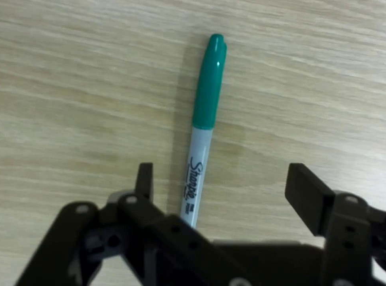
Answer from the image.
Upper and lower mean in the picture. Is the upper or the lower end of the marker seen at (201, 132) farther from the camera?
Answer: lower
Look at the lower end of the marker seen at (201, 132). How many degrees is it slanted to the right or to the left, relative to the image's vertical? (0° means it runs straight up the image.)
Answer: left by 9 degrees
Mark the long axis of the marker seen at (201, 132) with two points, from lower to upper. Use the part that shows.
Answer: (187, 226) and (217, 34)
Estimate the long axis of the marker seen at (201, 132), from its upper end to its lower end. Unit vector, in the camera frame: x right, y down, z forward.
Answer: x=-0.14, y=0.94, z=0.30
